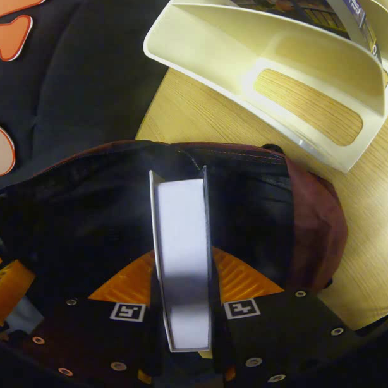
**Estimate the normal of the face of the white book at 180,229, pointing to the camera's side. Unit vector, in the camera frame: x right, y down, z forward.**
x=-0.04, y=-0.03, z=-1.00

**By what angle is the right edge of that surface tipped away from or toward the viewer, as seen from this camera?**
6 deg toward

